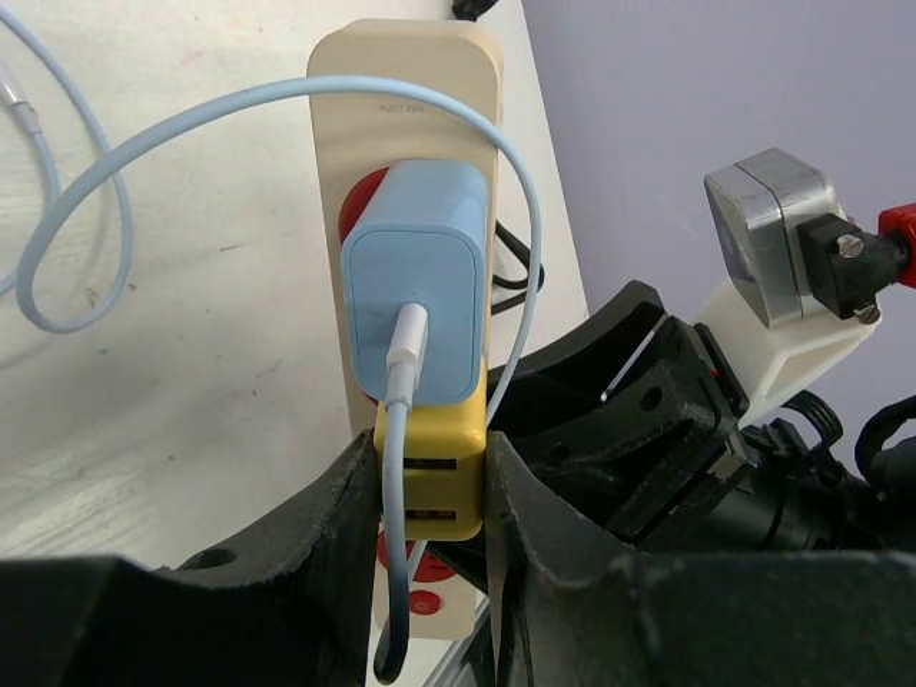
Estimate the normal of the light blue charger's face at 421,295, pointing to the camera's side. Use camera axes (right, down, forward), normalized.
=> x=-0.02, y=0.48, z=-0.88
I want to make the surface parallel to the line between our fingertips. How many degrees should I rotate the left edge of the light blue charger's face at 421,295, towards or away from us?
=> Turn it 1 degree towards us
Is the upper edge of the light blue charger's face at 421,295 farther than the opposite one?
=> No
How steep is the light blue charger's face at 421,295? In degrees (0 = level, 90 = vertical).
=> 64 degrees
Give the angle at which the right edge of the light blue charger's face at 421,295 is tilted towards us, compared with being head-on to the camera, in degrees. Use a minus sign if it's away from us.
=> 5
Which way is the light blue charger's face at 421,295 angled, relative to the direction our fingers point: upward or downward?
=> Up
